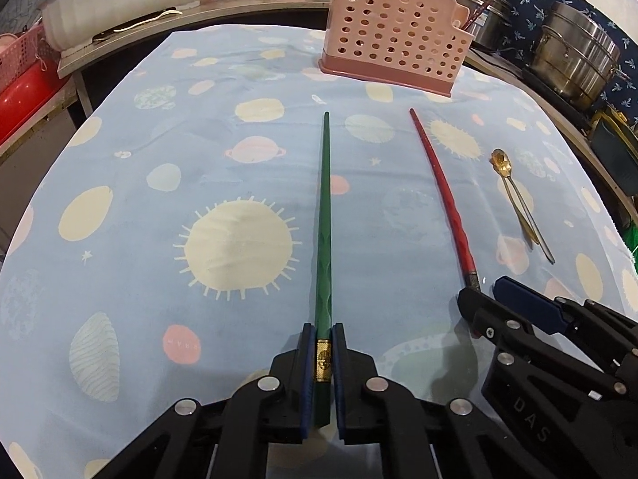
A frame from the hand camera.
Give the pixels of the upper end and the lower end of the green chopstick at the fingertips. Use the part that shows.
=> (326, 112) and (321, 427)
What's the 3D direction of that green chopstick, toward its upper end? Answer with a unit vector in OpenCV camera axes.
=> [0.02, -0.81, 0.59]
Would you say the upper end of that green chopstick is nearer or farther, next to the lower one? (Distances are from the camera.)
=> Farther.
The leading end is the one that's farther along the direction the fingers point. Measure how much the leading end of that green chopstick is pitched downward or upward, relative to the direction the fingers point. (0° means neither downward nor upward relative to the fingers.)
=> Up by 43 deg.
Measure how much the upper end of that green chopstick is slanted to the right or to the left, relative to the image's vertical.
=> Right by 1 deg.
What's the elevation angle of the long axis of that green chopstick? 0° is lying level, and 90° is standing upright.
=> 3 deg.
